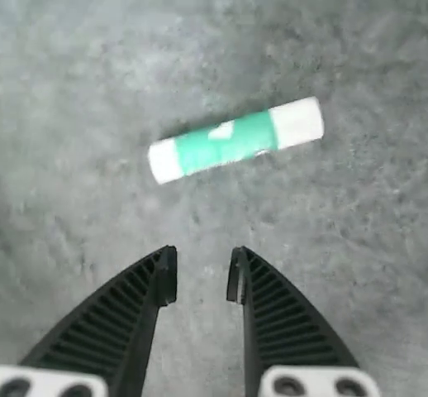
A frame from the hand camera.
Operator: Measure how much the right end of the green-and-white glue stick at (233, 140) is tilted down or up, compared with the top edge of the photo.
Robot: Up by 16 deg
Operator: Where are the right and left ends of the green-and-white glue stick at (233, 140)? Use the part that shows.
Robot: (321, 114) and (149, 165)
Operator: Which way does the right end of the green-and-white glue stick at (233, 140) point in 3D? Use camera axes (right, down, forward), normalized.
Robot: x=0.96, y=-0.26, z=-0.13
